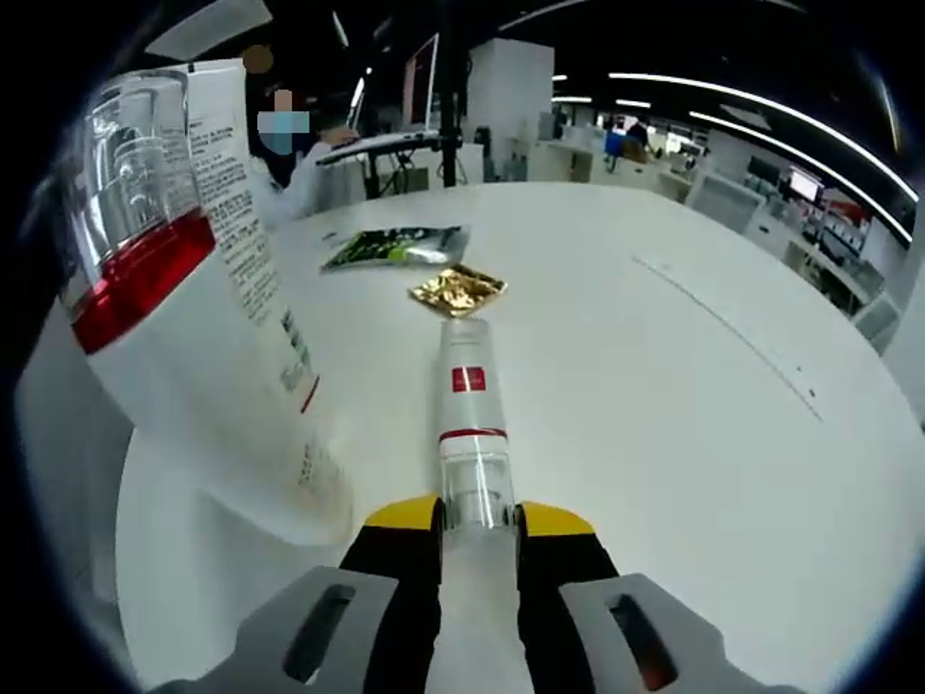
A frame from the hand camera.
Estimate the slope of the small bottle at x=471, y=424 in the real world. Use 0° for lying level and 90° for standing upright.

2°

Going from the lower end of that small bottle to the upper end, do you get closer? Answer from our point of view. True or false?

false

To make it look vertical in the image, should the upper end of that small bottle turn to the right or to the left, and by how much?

turn it right by 4°

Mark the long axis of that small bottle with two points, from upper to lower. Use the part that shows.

x=464, y=319 and x=480, y=529

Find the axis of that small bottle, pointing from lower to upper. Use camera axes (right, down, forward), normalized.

x=-0.03, y=-0.64, z=0.77

